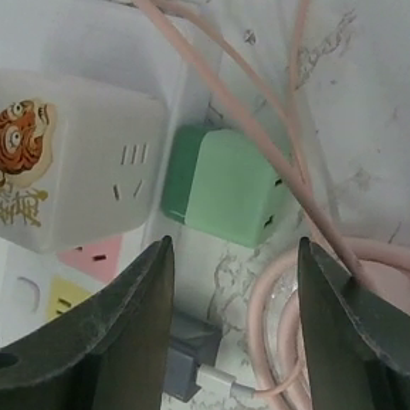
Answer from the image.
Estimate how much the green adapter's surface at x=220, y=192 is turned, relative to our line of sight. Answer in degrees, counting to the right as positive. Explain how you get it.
Normal (right, down, forward): (-0.39, 0.14, -0.91)
Result: -22

